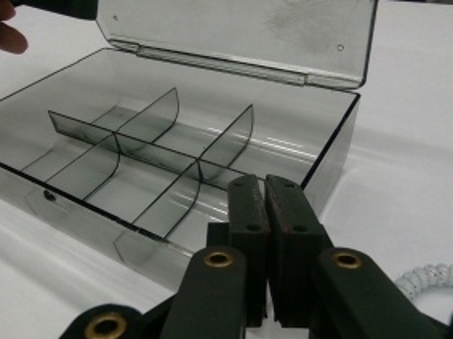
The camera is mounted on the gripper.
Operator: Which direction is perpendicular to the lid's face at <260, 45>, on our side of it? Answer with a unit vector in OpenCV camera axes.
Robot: x=-0.48, y=0.64, z=-0.60
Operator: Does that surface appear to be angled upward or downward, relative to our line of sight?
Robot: Downward.
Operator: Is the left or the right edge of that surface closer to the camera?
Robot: The right edge.
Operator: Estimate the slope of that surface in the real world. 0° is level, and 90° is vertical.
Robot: 85°.
